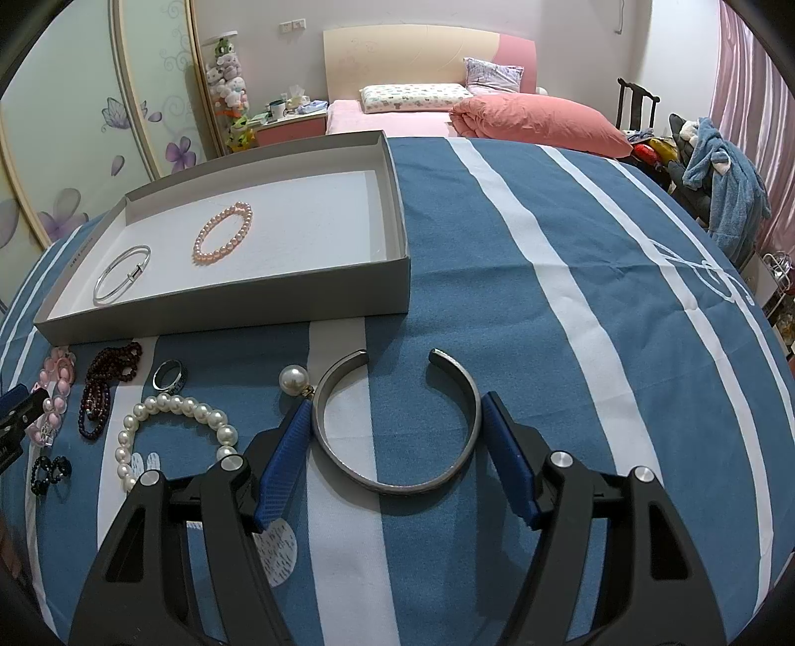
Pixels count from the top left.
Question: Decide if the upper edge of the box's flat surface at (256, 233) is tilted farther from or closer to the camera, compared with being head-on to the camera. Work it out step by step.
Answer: Normal (right, down, forward): [-0.02, -0.60, -0.80]
Result: farther

